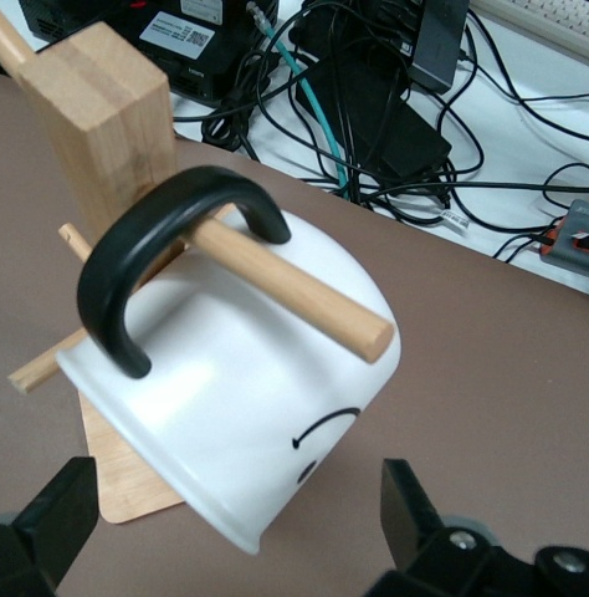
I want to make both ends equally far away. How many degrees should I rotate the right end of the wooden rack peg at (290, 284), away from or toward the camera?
Turn it away from the camera by 32 degrees
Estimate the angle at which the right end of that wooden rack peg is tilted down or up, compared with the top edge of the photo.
Down by 33 degrees
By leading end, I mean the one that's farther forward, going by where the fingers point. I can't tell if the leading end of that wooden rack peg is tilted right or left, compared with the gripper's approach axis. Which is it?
Left
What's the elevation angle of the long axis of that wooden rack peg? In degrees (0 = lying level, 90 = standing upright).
20 degrees
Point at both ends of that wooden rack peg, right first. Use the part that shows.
(387, 348) and (193, 222)
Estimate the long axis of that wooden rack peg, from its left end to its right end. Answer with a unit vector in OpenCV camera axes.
x=0.73, y=0.48, z=-0.49
